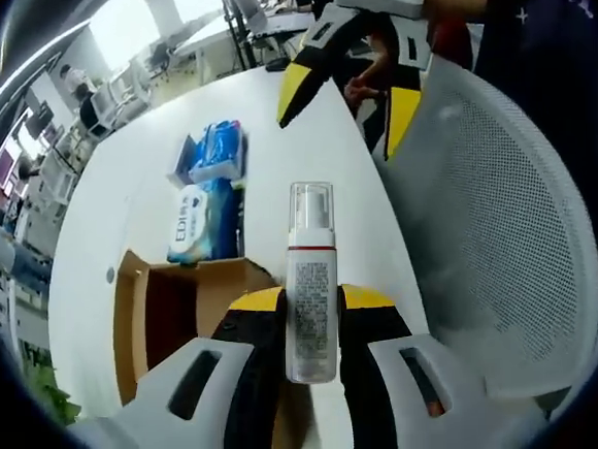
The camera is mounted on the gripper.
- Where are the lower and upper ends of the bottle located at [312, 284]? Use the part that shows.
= [313, 383] and [310, 183]
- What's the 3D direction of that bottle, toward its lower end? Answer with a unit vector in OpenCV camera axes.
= x=0.00, y=0.95, z=-0.31
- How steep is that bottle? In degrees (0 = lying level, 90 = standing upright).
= 7°
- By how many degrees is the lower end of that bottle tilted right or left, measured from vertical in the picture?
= right by 1°
